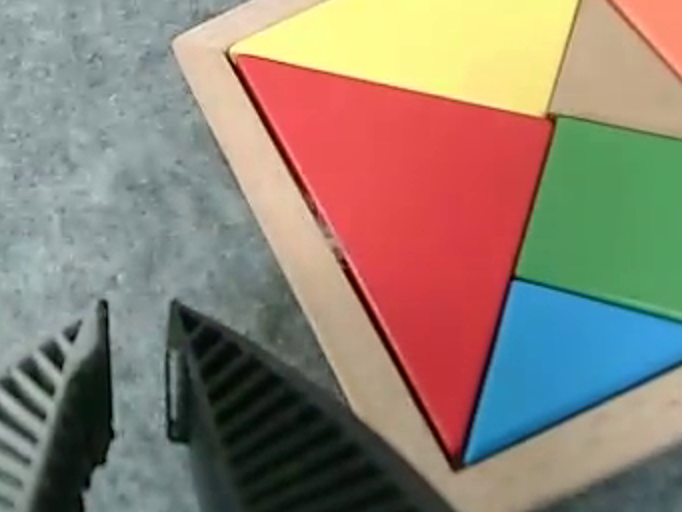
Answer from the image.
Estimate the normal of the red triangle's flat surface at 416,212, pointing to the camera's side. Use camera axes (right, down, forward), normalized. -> (-0.05, -0.32, -0.95)
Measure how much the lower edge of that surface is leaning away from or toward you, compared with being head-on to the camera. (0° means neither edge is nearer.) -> 21 degrees toward me
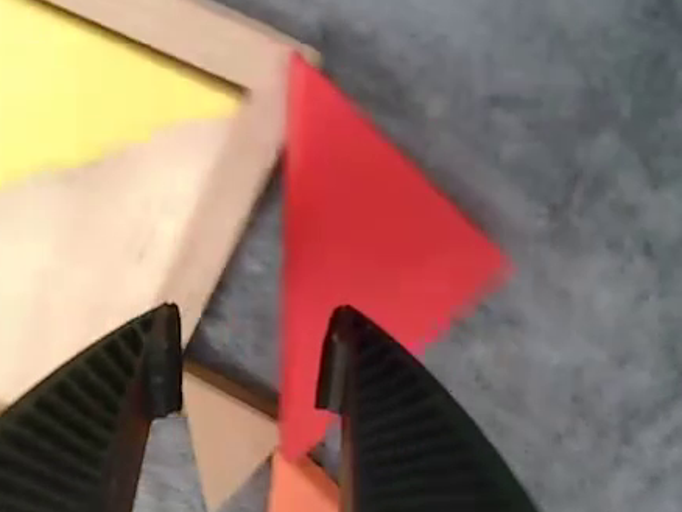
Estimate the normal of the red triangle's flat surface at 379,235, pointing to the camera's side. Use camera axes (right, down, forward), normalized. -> (0.12, 0.49, -0.86)
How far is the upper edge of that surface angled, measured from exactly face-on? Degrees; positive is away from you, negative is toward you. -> -28
